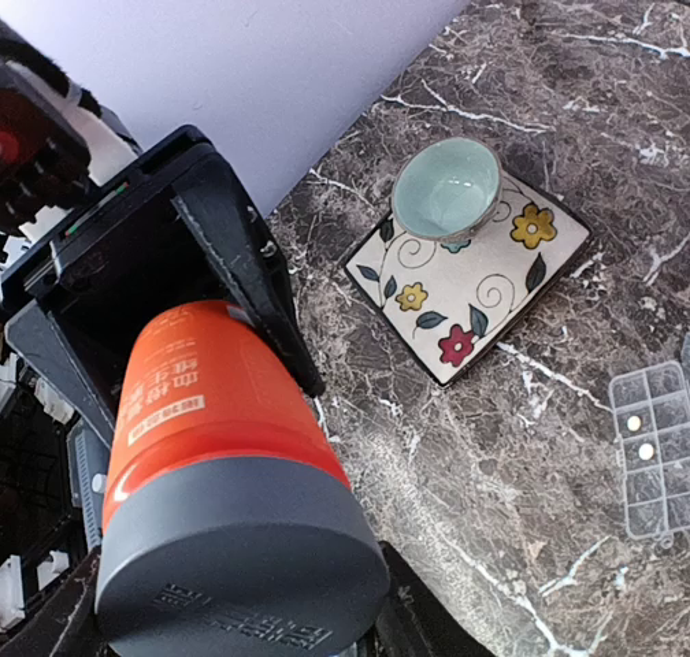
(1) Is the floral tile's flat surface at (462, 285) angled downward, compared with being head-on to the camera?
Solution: No
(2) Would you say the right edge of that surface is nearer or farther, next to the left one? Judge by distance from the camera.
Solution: Nearer
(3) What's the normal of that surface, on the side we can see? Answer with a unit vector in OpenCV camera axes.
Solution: x=-0.55, y=-0.38, z=-0.75
